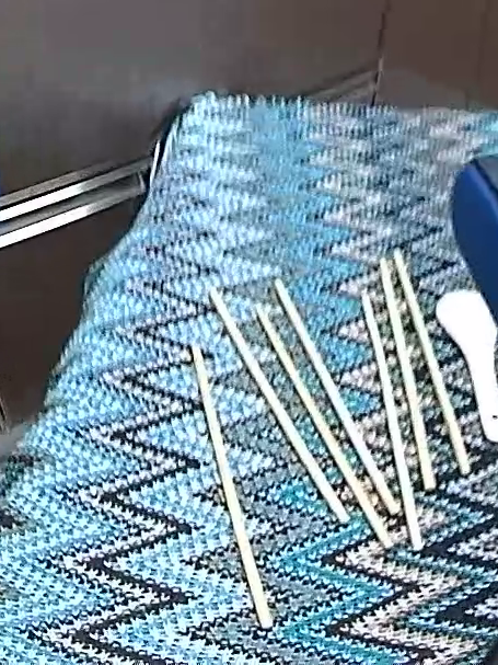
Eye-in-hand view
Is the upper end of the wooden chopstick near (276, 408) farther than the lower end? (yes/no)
yes
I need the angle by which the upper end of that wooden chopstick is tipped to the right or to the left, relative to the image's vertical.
30° to the left
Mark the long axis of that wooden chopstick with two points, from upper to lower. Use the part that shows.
(210, 289) and (346, 522)
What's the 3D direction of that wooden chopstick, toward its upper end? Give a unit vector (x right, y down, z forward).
[-0.39, -0.72, 0.58]
